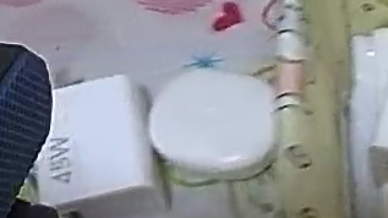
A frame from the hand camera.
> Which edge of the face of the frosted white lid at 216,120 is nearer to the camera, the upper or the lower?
the lower edge
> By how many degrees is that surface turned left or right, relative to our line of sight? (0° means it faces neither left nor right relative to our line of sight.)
left by 13°
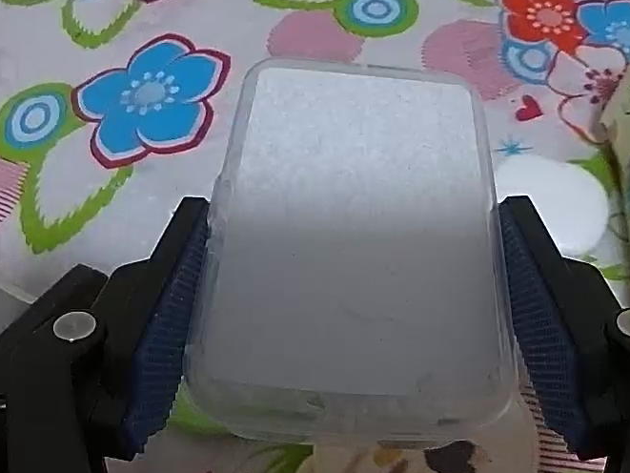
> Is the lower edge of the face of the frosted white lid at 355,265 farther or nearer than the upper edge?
nearer
